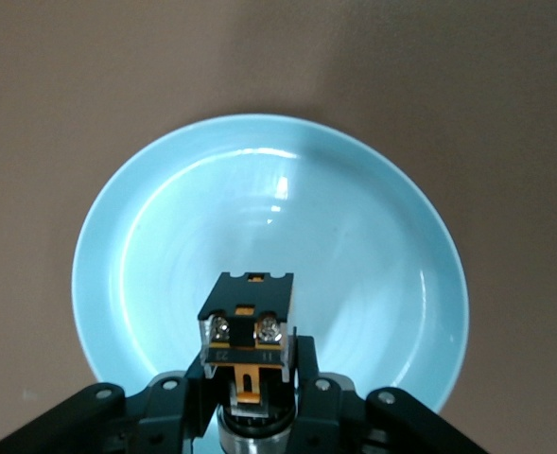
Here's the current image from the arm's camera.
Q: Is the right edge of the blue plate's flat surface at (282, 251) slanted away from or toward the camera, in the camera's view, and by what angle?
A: 9 degrees toward
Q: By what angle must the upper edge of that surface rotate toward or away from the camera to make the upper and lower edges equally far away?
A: turn it 19 degrees away from the camera
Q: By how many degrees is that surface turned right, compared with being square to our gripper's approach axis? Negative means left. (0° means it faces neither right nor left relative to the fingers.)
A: -9
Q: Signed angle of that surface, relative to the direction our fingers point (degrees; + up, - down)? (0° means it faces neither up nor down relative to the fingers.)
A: -10
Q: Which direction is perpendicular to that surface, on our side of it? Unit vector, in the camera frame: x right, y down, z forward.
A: (-0.16, 0.25, -0.96)
